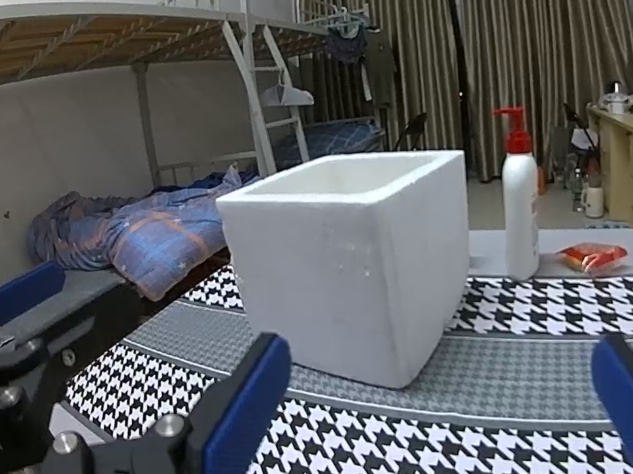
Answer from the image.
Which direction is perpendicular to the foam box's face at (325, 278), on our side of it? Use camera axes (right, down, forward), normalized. (-0.59, 0.36, -0.72)
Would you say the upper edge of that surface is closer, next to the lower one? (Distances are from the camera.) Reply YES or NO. YES
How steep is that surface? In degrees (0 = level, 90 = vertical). 90 degrees
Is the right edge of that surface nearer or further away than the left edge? nearer
